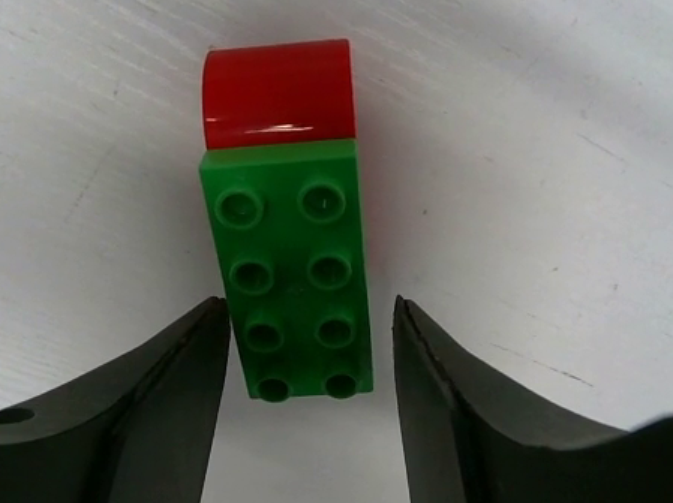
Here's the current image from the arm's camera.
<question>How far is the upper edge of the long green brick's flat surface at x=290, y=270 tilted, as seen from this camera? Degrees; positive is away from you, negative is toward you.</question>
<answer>-34</answer>
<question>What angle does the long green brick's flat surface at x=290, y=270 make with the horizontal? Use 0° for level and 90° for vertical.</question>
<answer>1°</answer>
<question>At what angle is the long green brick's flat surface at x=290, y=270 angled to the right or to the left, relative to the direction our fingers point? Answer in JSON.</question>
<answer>{"direction": "none", "degrees": 0}</answer>
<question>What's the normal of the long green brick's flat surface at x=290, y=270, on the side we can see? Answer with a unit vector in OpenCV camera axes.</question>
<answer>[-0.01, 0.54, -0.84]</answer>
